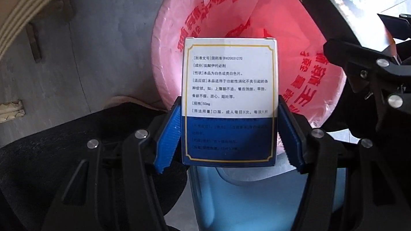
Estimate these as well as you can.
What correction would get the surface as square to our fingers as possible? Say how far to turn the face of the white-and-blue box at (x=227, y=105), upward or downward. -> turn it down by 27 deg
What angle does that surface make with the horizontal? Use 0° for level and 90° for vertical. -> 14 deg
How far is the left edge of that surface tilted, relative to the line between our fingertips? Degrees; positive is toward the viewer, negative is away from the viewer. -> -2
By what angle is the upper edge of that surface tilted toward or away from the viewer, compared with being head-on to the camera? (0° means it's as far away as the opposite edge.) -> toward by 4 deg
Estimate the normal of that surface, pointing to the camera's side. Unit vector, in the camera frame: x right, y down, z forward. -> [-0.16, 0.13, -0.98]
